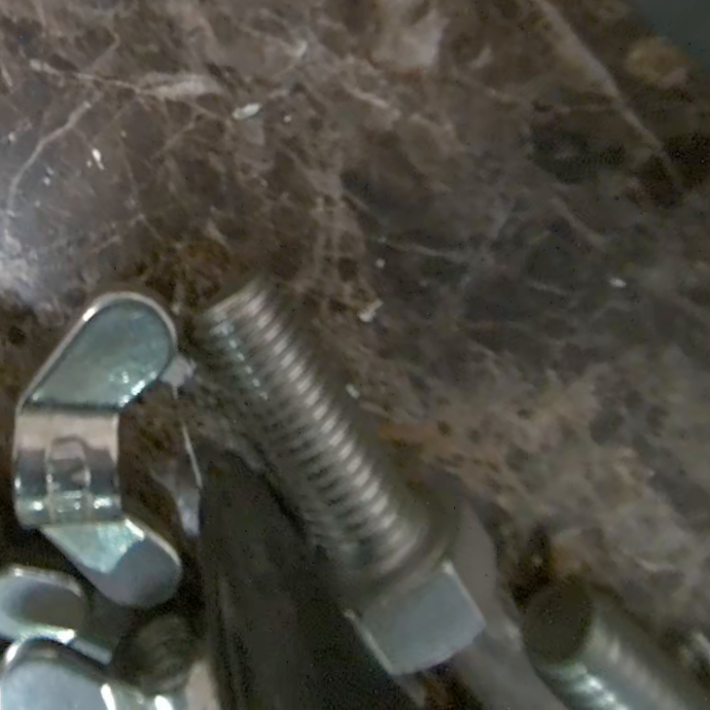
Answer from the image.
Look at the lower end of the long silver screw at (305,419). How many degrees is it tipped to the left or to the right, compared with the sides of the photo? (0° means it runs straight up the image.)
31° to the right.
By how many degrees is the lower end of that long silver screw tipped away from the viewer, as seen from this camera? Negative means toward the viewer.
22
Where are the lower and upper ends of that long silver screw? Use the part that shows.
(398,574) and (229,292)
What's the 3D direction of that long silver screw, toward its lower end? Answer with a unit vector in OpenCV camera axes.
[0.49, 0.81, 0.33]
